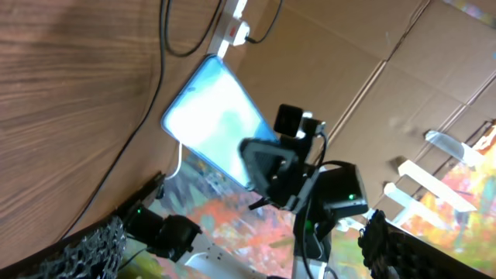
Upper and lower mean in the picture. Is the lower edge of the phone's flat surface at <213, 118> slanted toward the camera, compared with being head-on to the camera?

No.

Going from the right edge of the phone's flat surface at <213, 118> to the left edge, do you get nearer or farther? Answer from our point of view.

Nearer.

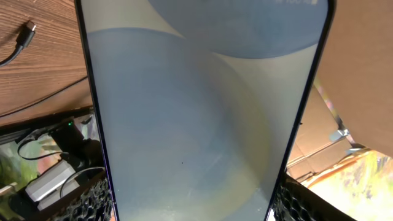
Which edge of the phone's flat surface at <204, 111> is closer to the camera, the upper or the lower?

The upper edge.

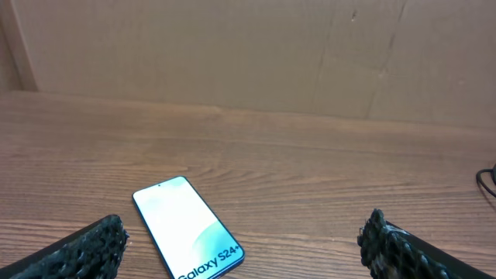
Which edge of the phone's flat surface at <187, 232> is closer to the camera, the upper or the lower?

The lower edge.

